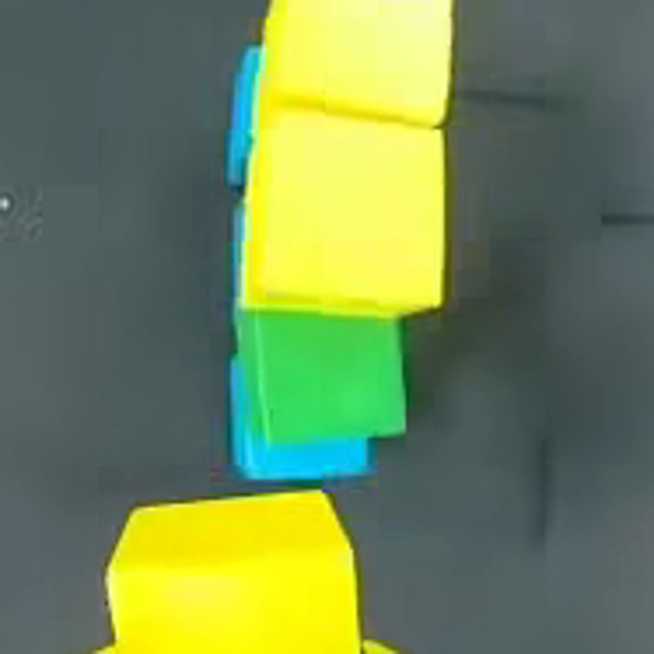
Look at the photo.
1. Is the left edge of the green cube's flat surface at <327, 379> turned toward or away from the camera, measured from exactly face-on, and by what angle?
Toward the camera by 14°
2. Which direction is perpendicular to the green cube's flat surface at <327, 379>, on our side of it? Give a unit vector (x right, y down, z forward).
[0.24, -0.05, -0.97]
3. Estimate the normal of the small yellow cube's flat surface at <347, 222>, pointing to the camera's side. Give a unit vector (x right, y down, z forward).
[0.22, -0.05, -0.98]
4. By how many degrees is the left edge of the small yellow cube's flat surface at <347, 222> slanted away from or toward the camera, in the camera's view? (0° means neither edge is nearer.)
Toward the camera by 14°
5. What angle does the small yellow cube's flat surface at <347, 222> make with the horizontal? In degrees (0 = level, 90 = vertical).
0°
